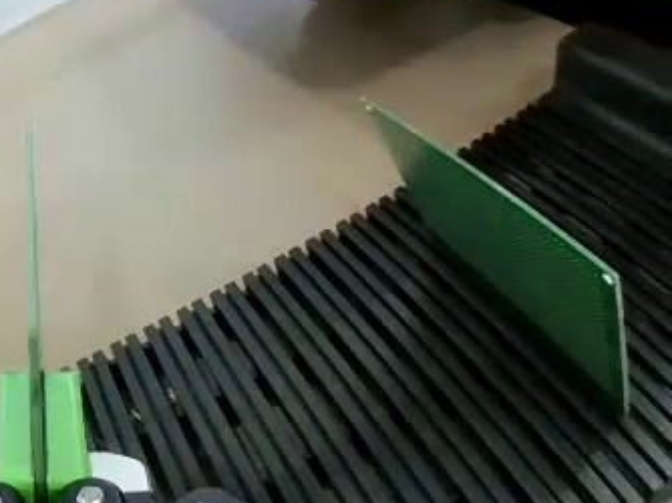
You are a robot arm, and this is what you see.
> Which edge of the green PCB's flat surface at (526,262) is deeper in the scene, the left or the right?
Left
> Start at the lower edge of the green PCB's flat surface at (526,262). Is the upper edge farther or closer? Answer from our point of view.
Closer
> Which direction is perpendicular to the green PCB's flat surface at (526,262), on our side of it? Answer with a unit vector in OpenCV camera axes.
x=-0.77, y=0.63, z=-0.10
